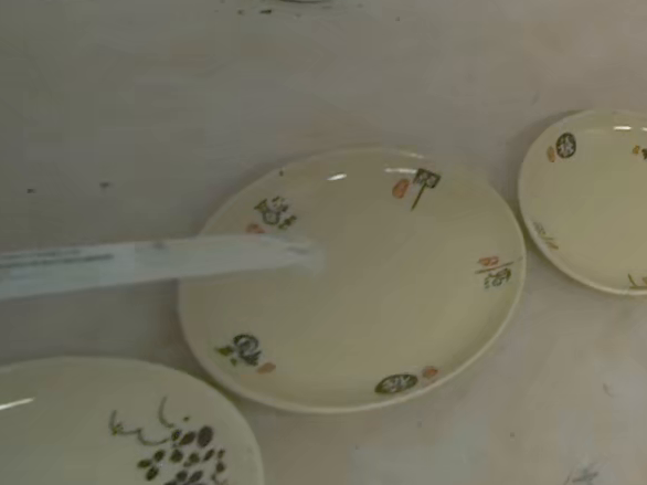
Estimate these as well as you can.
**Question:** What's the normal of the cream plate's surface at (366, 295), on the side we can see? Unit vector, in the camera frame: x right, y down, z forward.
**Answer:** (0.22, -0.52, -0.82)

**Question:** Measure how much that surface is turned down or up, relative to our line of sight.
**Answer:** 30 degrees up

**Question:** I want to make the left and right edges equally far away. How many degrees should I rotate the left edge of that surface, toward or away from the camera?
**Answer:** turn it 16 degrees away from the camera

